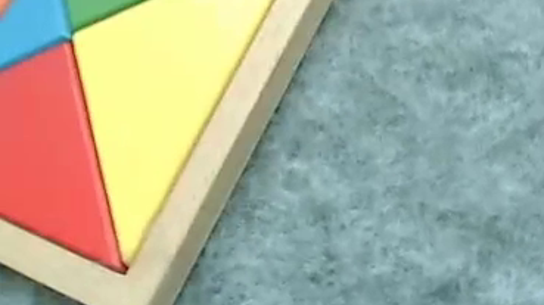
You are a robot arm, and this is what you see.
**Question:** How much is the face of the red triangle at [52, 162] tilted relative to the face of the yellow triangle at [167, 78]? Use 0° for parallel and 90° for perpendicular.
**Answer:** 2 degrees

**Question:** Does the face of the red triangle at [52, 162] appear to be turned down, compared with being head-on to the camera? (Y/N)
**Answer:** N

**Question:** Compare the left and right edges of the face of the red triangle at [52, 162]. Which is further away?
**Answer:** left

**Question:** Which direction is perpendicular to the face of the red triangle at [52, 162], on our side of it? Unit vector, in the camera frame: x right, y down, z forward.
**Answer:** [-0.42, -0.36, -0.83]

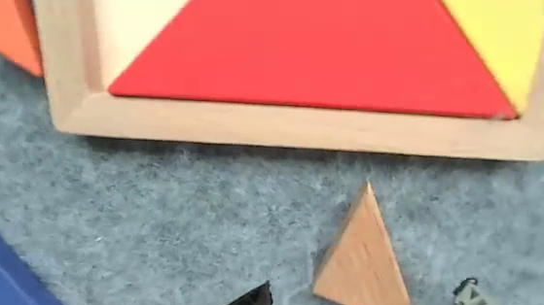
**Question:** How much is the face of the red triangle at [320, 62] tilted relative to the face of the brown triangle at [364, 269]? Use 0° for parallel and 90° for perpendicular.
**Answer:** 2 degrees

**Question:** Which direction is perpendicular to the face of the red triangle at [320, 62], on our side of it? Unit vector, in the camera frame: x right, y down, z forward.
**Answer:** [-0.05, 0.19, -0.98]

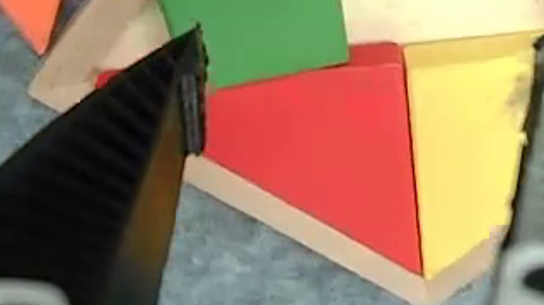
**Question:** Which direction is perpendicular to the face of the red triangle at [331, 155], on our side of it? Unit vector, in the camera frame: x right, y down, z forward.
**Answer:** [-0.04, 0.69, -0.72]

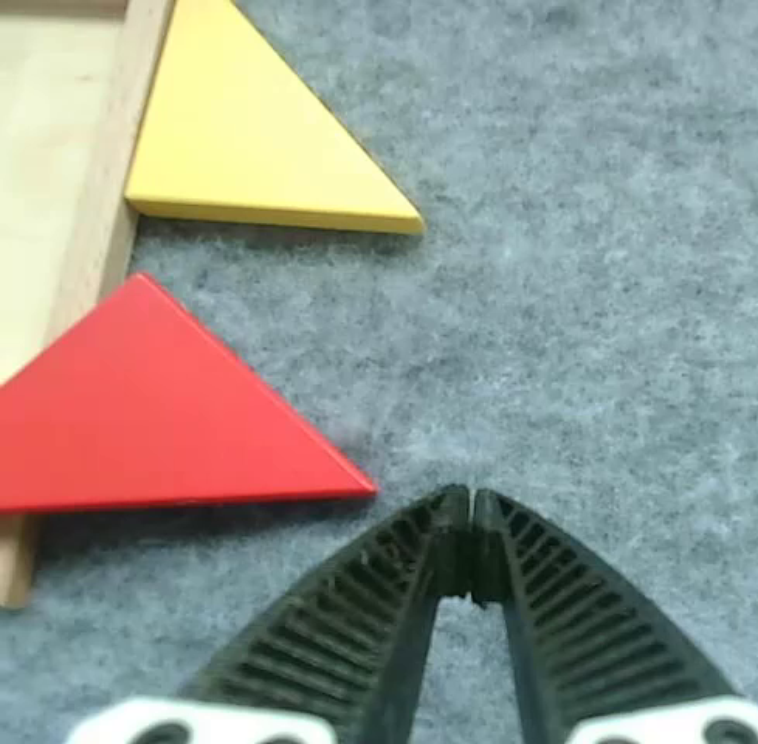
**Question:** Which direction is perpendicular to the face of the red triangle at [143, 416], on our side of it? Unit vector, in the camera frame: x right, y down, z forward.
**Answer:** [-0.12, -0.25, -0.96]

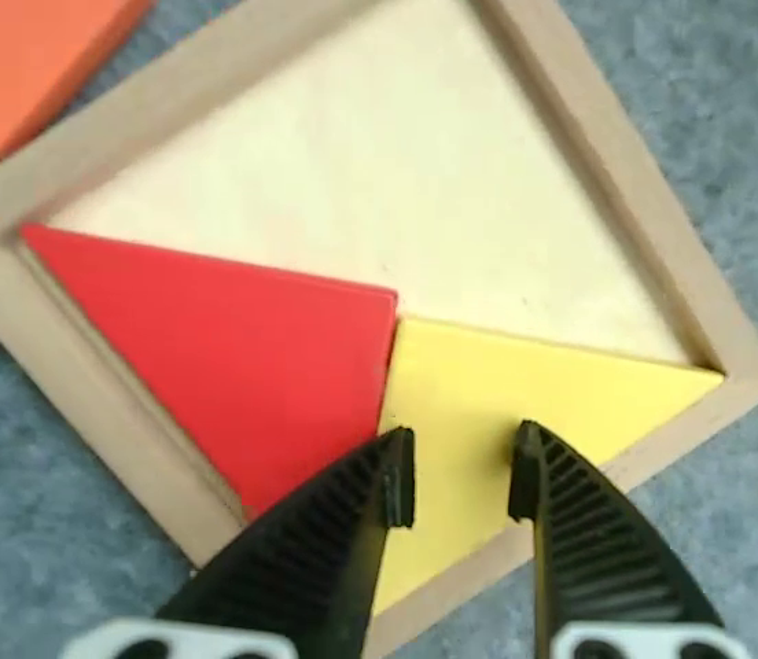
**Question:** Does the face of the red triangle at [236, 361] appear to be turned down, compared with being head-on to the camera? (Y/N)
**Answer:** Y

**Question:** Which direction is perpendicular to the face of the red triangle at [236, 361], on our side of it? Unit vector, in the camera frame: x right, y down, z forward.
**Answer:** [-0.06, 0.22, -0.97]

